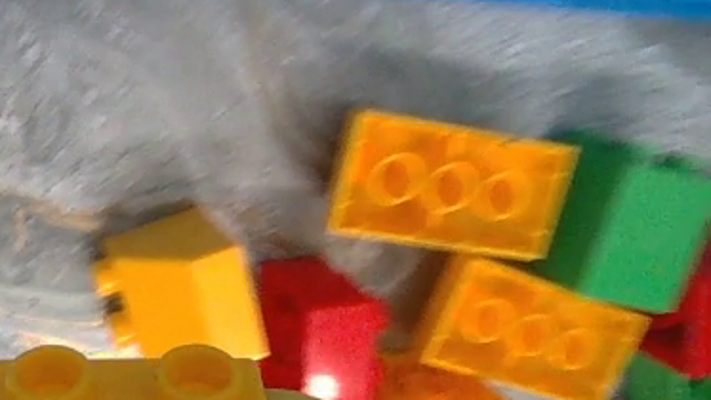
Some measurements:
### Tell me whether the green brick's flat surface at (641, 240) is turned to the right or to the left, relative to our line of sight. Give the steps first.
Normal (right, down, forward): [0.46, 0.27, -0.84]
Result: To the right.

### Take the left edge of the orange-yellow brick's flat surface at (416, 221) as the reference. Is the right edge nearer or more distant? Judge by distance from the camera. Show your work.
Normal (right, down, forward): [0.46, 0.26, -0.85]
Result: More distant.

